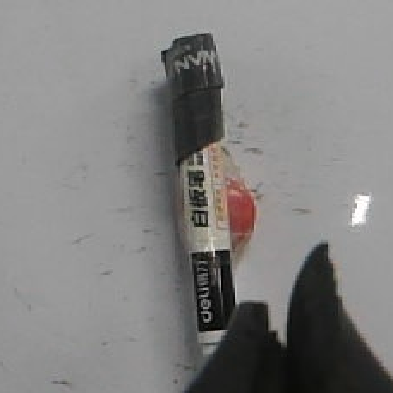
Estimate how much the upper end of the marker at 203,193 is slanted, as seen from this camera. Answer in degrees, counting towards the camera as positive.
-3

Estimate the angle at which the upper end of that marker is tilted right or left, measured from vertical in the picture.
5° left

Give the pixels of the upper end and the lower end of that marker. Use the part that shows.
190,34 and 216,355

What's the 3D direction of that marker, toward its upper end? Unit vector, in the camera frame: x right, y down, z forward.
(-0.08, -1.00, 0.04)

